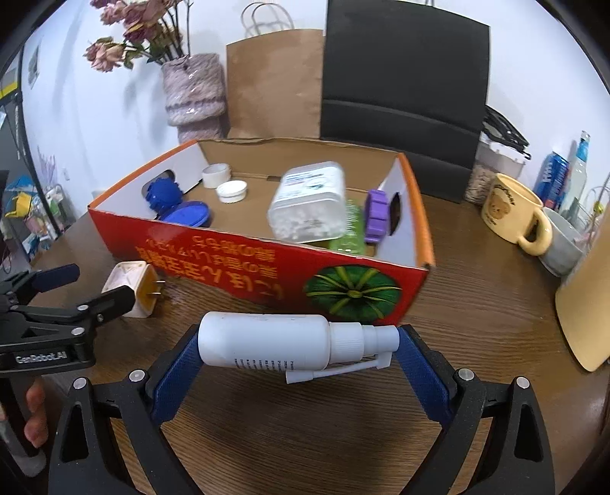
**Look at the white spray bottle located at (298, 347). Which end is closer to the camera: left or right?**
the left end

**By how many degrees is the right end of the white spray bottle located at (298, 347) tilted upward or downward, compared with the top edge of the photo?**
downward by 3 deg

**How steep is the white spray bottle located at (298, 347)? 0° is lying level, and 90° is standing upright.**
9 deg

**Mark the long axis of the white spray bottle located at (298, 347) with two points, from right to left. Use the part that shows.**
(399, 346) and (198, 336)

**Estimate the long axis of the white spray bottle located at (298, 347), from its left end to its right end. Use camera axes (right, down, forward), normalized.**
(0.98, 0.11, 0.14)

